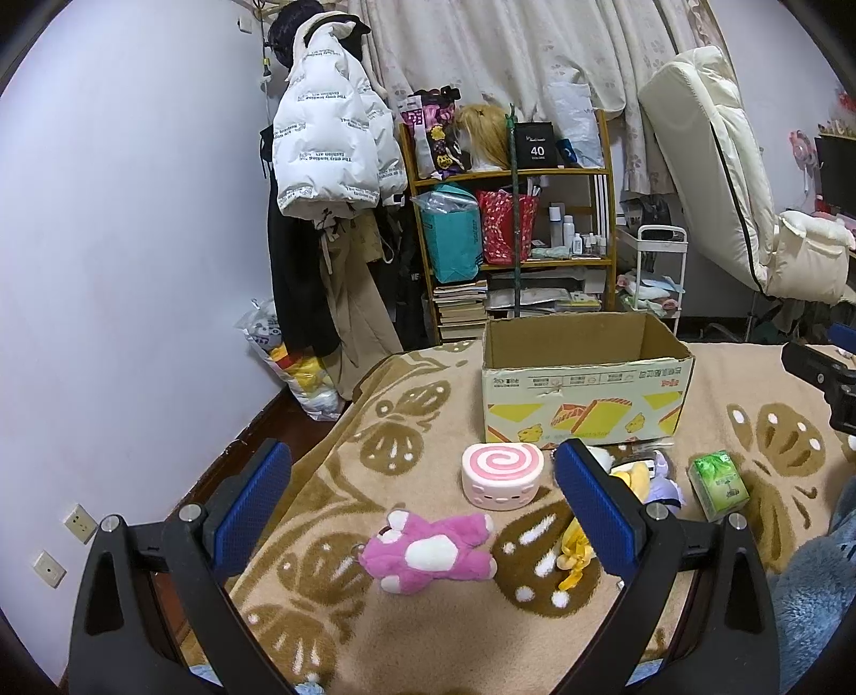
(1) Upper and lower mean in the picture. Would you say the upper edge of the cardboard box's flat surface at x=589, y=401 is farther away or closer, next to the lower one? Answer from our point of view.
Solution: Closer.
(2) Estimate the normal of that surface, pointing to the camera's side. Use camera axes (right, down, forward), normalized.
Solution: [-0.17, 0.46, -0.87]
